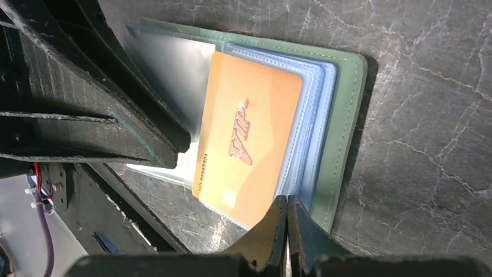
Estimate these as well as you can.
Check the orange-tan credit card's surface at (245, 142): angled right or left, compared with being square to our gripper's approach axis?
Left

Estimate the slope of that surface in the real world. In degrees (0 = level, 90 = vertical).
5°

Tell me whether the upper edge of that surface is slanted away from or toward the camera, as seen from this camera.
Toward

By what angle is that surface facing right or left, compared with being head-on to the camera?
38° left

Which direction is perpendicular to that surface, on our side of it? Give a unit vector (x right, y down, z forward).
x=-0.61, y=0.15, z=-0.78

